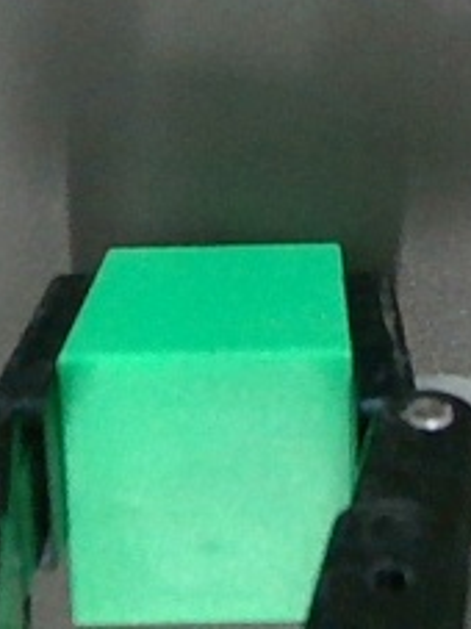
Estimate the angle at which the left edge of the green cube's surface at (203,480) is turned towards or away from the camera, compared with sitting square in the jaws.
0°
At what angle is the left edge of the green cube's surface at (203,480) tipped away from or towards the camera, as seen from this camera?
away by 5°
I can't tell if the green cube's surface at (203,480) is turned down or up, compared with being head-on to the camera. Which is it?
down
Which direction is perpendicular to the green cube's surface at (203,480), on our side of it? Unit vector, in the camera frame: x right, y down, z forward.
[-0.06, 0.33, -0.94]
